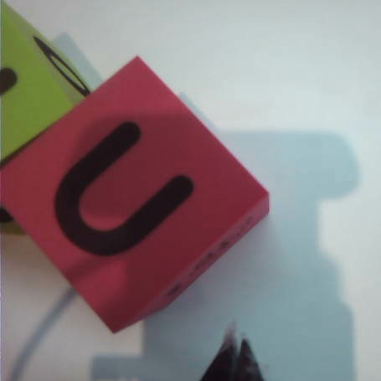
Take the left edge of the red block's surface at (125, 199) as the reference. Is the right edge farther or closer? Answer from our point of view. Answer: Closer
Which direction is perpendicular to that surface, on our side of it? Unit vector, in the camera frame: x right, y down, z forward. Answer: [-0.16, -0.13, -0.98]
